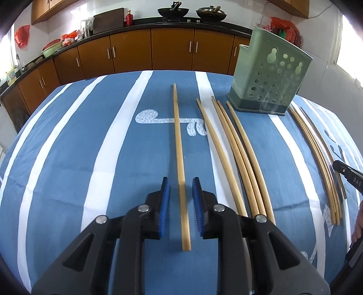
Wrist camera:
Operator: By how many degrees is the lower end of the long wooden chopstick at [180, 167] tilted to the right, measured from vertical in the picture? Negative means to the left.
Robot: 4
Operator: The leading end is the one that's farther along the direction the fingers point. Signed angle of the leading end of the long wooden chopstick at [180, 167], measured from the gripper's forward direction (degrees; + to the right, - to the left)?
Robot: -5
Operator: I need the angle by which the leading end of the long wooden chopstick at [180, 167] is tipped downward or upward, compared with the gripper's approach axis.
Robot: 36° upward
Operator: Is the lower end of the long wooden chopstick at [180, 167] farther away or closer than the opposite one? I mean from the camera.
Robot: closer
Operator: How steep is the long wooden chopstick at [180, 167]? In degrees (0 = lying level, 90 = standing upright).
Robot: 0°
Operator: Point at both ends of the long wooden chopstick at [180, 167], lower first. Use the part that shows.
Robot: [187, 250] and [174, 83]
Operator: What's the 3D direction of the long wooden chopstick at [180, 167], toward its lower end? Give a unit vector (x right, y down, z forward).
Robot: (0.07, 0.78, -0.62)
